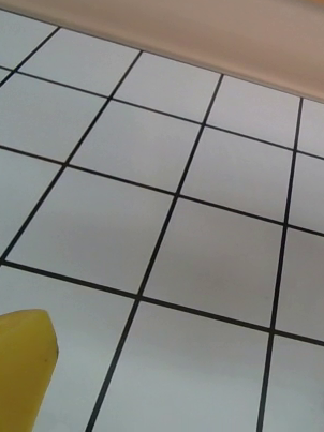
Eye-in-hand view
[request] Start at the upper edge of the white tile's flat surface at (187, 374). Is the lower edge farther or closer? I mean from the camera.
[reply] closer
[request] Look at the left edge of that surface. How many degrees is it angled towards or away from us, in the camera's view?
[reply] 6 degrees towards us
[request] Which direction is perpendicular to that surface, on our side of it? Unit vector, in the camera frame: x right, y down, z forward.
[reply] [0.06, -0.59, -0.80]
